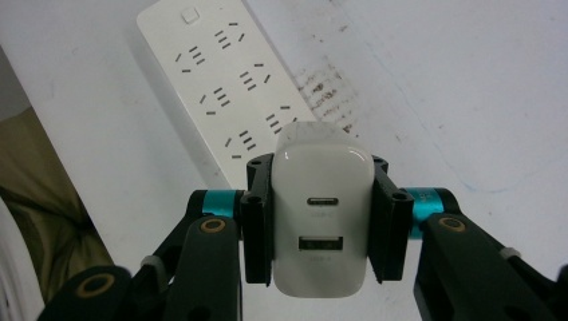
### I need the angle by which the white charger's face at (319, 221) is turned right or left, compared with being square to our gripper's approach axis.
0 deg

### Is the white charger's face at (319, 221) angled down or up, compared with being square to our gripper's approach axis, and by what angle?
Up by 3 deg

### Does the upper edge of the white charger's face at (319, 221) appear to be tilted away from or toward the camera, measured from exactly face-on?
Toward

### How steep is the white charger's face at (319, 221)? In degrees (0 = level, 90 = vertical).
19 deg

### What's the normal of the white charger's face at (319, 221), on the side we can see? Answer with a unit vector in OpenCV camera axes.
x=0.00, y=0.25, z=-0.97

